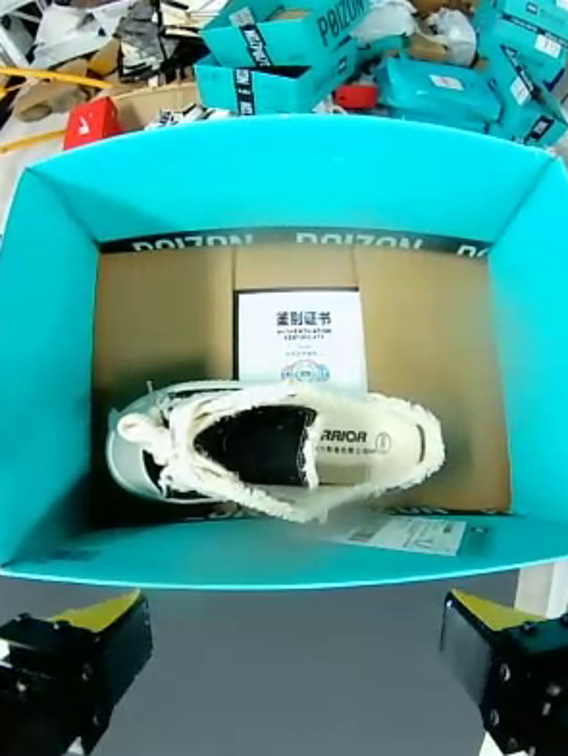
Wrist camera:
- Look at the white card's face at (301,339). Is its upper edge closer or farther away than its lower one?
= Farther away.
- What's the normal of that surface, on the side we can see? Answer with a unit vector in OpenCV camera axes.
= x=-0.03, y=-0.18, z=-0.98
